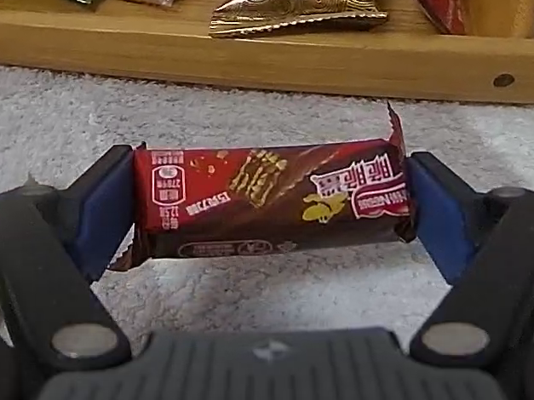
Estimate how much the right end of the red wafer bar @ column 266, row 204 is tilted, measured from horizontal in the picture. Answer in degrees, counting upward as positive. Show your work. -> Ends: right column 411, row 190; left column 120, row 211
Result: 4
